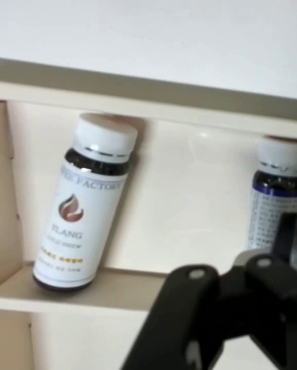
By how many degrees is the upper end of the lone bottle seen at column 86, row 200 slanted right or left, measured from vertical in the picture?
15° right

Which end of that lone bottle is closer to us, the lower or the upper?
the upper end

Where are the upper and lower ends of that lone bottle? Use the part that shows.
column 109, row 117 and column 62, row 289

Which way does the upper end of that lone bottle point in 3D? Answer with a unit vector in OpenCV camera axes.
x=0.25, y=-0.92, z=-0.29

